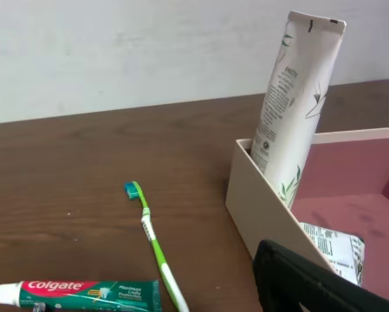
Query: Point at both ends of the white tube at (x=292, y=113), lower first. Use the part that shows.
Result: (x=268, y=202) and (x=319, y=10)
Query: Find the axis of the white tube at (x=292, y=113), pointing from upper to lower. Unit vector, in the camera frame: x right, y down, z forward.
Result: (-0.12, 0.92, 0.36)
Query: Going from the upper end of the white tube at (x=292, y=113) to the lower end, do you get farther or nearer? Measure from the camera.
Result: farther
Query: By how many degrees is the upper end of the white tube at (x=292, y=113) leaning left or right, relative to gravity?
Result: left by 1°
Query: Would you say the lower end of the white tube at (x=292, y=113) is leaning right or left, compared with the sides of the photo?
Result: left
